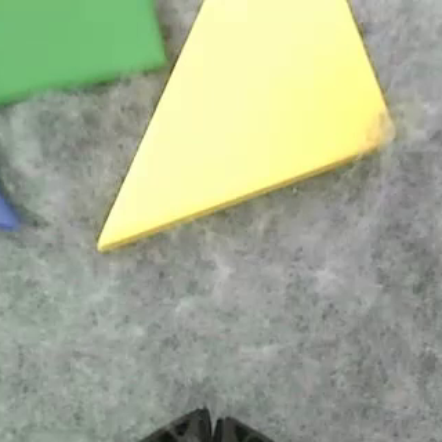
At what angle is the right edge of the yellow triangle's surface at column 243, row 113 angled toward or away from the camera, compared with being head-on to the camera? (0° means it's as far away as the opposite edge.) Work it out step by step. Normal (right, down, forward): (0.23, -0.17, -0.96)
Result: Away by 16 degrees
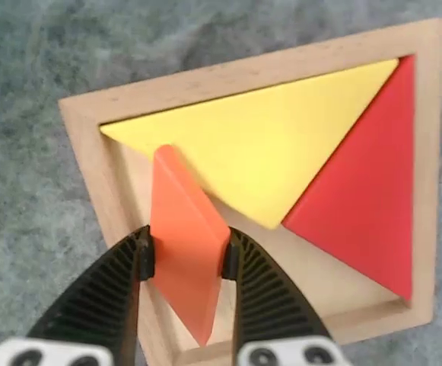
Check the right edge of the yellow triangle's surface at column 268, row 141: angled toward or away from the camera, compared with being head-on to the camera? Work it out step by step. Normal (right, down, forward): (0.16, 0.31, -0.94)
Result: Away
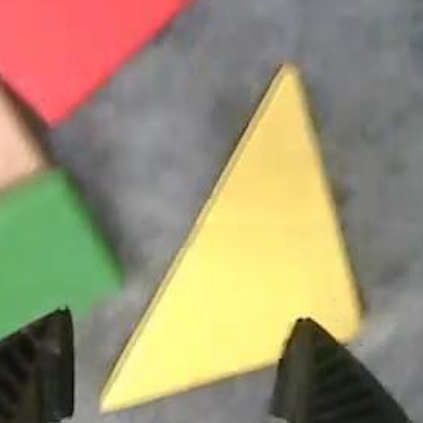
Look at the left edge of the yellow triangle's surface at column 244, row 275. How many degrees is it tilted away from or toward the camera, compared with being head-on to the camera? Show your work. Normal (right, down, forward): (0.13, 0.31, -0.94)
Result: Toward by 10 degrees
